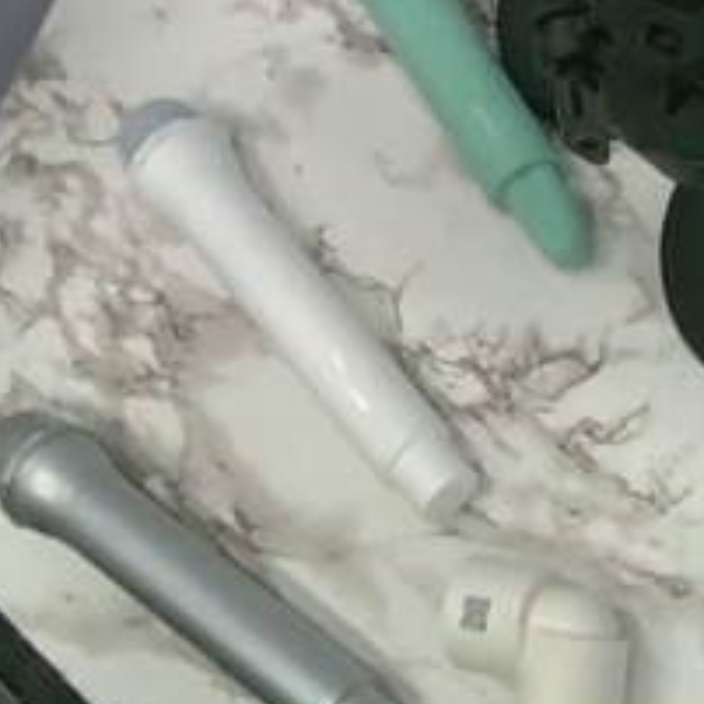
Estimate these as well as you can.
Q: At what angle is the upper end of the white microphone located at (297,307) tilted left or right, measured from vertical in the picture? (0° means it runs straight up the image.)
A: left by 39 degrees
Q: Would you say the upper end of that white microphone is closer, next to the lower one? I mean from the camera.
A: no
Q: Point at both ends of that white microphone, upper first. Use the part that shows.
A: (137,108) and (459,508)
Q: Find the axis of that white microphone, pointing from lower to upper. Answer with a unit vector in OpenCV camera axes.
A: (-0.55, -0.67, 0.49)
